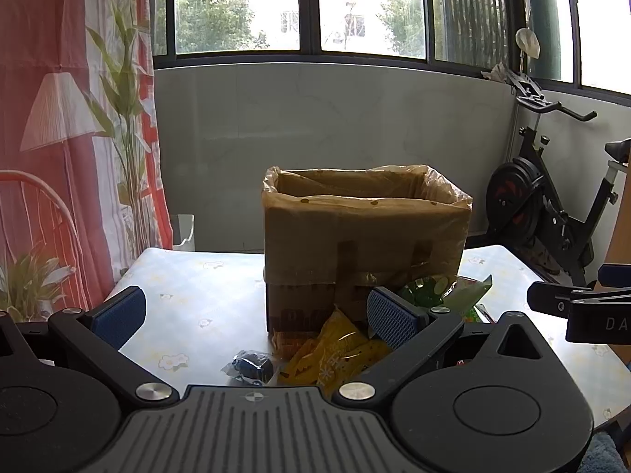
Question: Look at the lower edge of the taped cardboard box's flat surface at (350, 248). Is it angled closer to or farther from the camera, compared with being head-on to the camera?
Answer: farther

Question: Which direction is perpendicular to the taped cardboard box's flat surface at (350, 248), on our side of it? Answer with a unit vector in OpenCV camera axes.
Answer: [0.04, 0.43, -0.90]

